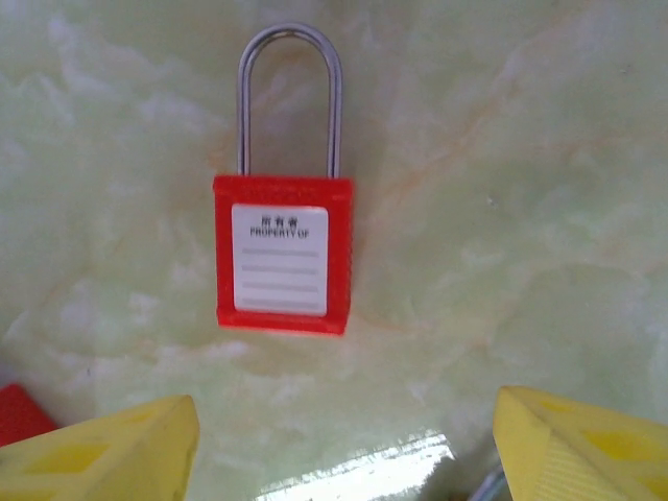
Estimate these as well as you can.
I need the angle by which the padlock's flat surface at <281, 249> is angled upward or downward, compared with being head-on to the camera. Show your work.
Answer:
Normal (right, down, forward): x=-0.10, y=0.20, z=-0.97
Result: down by 12°
